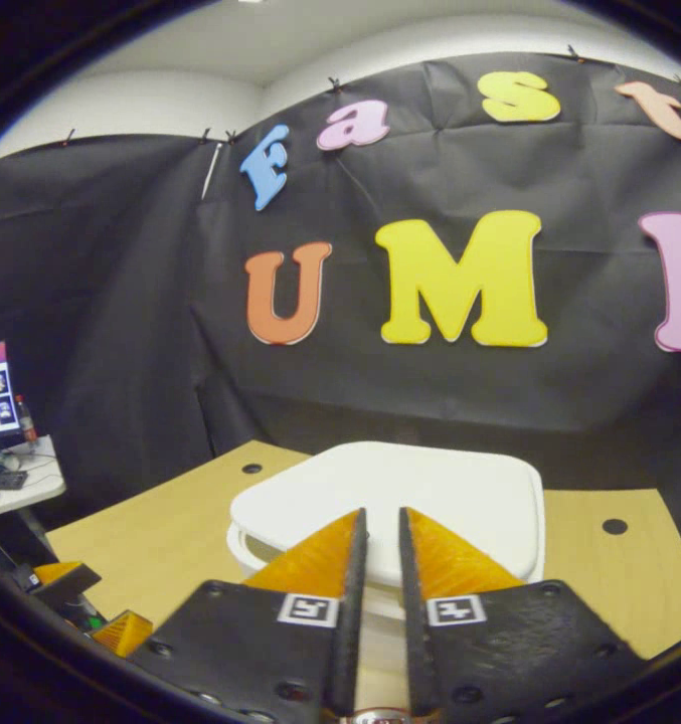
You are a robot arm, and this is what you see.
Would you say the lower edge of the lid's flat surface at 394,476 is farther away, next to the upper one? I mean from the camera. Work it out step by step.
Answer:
Normal (right, down, forward): (-0.10, -0.99, -0.12)
Result: Nope.
